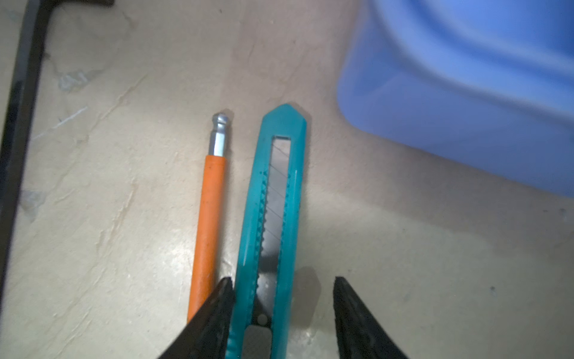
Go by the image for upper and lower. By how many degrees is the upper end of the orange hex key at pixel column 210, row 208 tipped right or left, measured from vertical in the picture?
right by 7 degrees
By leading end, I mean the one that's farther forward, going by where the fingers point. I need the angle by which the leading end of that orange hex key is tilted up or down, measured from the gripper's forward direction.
up by 60 degrees
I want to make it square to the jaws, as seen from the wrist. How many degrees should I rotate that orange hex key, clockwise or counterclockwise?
turn it counterclockwise by 7 degrees
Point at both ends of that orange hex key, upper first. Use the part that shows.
column 222, row 113 and column 197, row 321
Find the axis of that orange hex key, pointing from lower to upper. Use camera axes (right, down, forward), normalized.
x=0.11, y=-0.99, z=0.05
